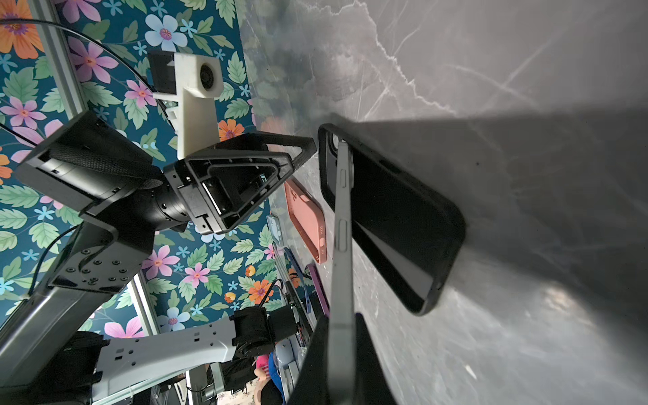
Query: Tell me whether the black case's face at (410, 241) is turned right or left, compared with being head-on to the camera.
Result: left
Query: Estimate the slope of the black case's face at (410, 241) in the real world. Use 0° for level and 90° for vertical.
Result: 2°
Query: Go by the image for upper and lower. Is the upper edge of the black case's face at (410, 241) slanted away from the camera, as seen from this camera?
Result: nope
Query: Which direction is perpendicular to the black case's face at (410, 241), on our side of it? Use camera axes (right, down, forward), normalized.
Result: x=-0.90, y=0.23, z=-0.36
